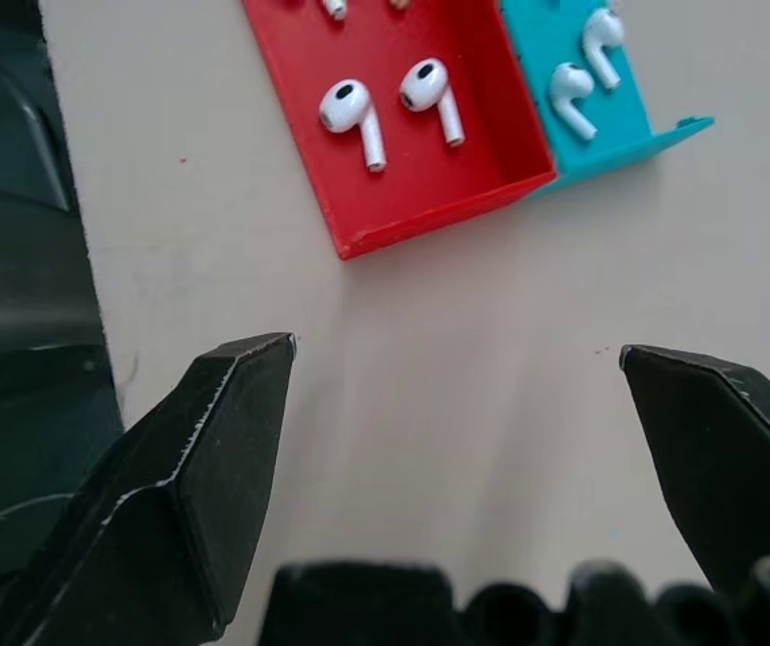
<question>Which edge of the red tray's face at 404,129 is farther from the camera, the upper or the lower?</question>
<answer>upper</answer>
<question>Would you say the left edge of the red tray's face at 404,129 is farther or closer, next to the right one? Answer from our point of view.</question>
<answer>closer</answer>
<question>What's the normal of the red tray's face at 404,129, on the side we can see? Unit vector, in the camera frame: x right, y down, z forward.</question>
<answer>(0.19, -0.09, -0.98)</answer>
